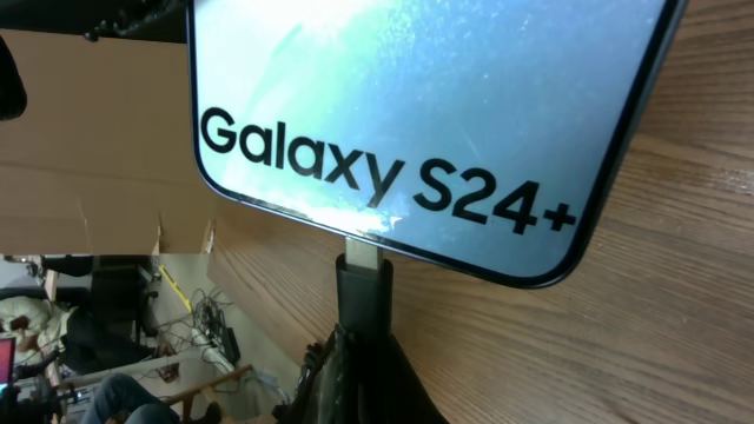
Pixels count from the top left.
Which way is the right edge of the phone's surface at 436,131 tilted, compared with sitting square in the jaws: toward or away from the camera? Toward
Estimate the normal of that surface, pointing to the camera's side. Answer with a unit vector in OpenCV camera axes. (-0.28, 0.27, -0.92)
